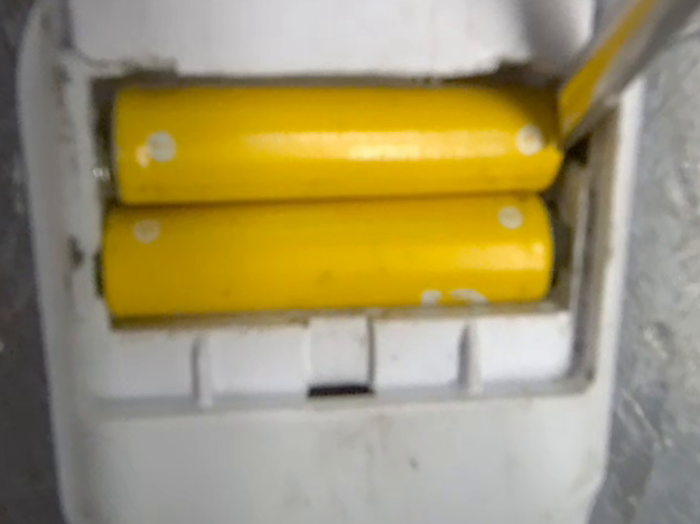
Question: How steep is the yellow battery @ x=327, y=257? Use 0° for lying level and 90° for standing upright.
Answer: 5 degrees.

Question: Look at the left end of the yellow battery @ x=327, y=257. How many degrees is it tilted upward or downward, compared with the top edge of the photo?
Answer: 2 degrees down.

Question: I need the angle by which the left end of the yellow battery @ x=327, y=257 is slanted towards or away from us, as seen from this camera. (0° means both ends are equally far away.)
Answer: 2 degrees towards.

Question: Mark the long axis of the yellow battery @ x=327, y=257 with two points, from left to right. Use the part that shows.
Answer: x=102, y=264 and x=552, y=249

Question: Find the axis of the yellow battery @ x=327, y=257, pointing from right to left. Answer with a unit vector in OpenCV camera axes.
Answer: [-1.00, 0.03, -0.07]

